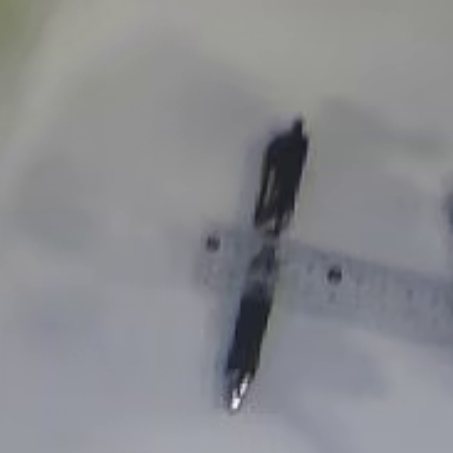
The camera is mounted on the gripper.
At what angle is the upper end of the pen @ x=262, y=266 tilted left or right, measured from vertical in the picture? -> Right by 12 deg
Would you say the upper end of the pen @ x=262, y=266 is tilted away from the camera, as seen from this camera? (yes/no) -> Yes
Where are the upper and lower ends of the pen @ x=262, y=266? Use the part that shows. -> x=293, y=119 and x=232, y=411
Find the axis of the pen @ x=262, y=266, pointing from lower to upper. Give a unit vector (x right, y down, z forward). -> [0.17, -0.84, 0.52]
